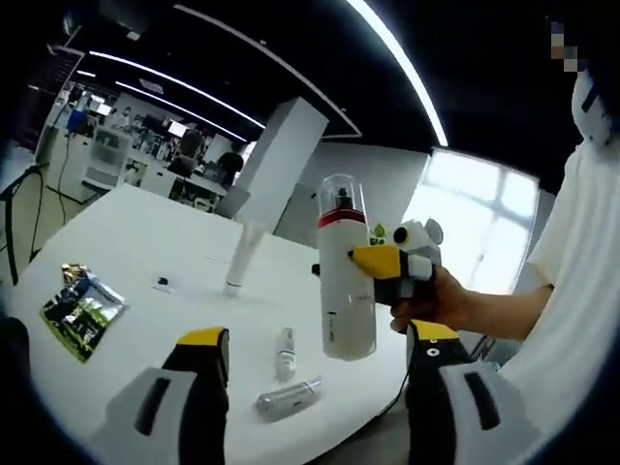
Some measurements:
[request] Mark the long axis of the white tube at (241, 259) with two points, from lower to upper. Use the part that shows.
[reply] (229, 295) and (255, 225)
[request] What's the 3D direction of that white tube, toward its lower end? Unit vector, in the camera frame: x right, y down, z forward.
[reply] (-0.42, 0.90, 0.10)
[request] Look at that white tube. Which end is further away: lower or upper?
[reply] lower
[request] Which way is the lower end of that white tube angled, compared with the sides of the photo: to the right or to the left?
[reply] left
